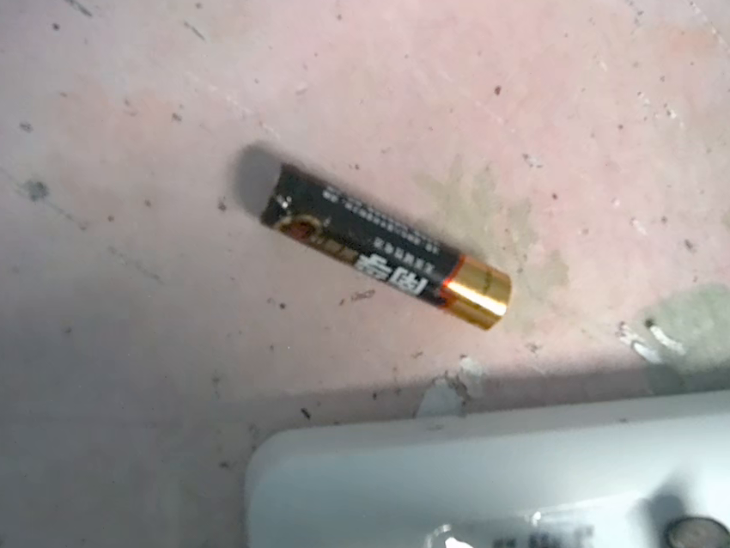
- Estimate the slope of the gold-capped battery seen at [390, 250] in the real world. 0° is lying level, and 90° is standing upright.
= 0 degrees
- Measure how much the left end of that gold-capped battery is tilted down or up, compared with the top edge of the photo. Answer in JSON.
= {"direction": "up", "degrees": 26}
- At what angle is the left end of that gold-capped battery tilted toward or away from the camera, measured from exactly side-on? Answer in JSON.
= {"direction": "toward", "degrees": 14}
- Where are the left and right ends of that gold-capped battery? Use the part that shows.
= [271, 192] and [507, 308]
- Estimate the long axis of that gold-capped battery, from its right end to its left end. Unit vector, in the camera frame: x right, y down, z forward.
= [-0.89, -0.40, -0.21]
